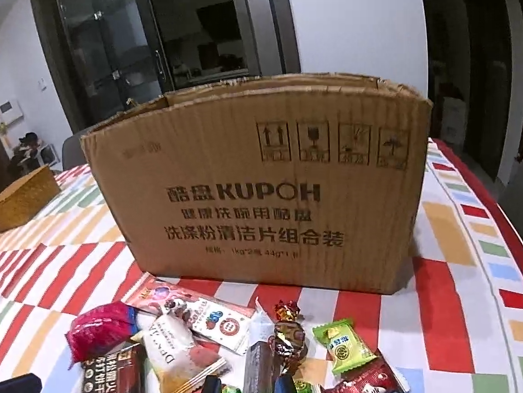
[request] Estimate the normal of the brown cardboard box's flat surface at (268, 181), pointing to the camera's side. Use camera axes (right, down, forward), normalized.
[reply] [-0.22, 0.51, -0.83]
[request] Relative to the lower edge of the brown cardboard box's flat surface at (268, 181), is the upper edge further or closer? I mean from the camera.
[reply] Closer.
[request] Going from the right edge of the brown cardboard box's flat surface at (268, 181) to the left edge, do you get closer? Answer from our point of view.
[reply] Nope.
